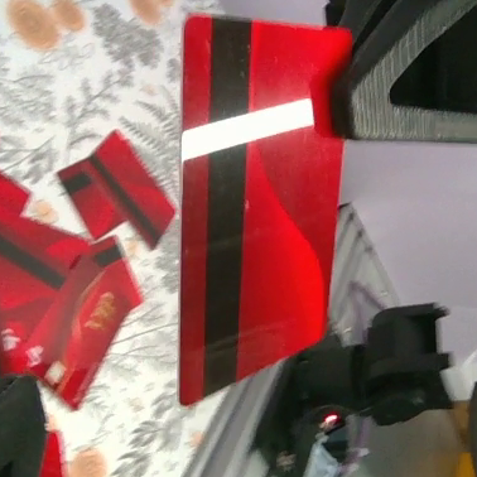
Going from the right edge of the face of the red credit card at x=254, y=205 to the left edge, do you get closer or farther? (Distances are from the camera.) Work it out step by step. Normal (right, down, forward): [0.66, 0.25, -0.71]
Result: Closer.
